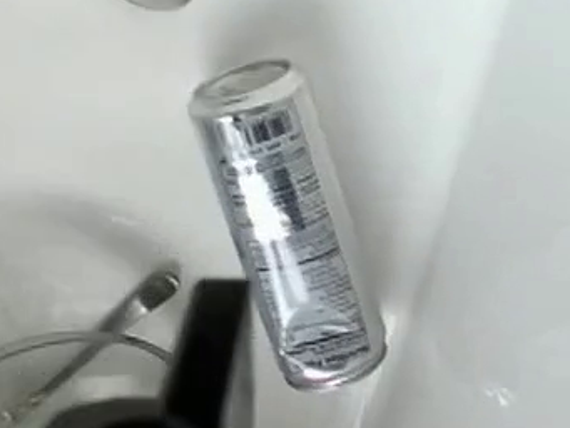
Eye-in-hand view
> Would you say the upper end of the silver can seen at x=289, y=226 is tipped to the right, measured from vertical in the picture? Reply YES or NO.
NO
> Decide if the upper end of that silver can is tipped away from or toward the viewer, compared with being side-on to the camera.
Toward the viewer.
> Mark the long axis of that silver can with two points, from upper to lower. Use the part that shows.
x=235, y=69 and x=344, y=383
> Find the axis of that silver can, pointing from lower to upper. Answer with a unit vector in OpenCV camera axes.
[-0.30, -0.87, -0.38]
